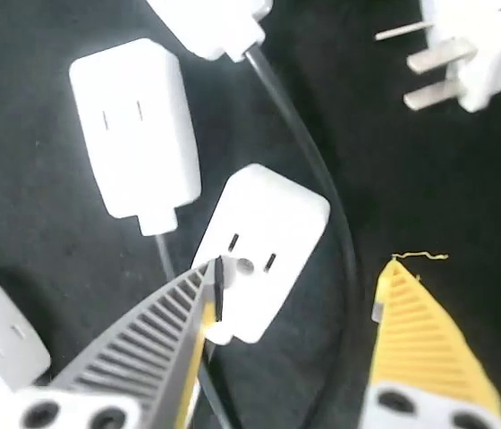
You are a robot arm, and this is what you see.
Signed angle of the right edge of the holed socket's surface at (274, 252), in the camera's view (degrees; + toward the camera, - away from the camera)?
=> 12
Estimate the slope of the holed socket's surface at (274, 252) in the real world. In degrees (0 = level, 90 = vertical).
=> 3°
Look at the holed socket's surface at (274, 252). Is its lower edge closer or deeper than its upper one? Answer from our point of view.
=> deeper
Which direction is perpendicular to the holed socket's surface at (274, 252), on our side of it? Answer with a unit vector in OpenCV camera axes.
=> x=-0.25, y=0.15, z=-0.96
